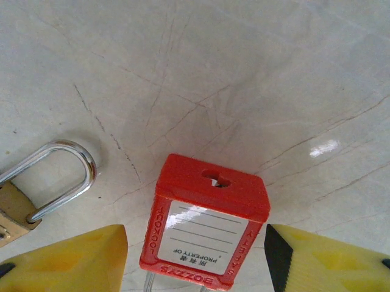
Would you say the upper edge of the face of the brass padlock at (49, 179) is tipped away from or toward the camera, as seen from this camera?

toward the camera

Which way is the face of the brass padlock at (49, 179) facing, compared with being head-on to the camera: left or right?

left

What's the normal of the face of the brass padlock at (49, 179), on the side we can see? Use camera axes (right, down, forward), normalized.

[-0.10, 0.43, -0.90]

